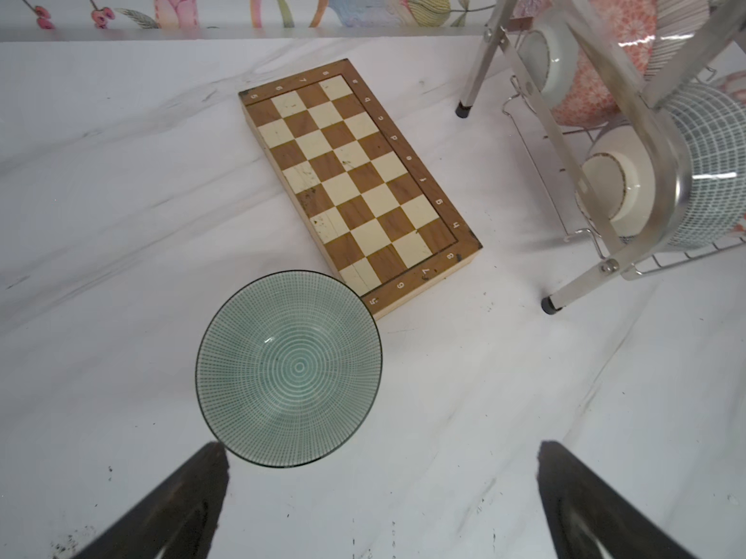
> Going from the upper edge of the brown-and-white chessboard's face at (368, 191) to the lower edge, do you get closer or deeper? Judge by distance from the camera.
closer
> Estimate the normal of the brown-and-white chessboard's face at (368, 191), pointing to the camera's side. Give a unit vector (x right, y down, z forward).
[0.08, -0.36, -0.93]
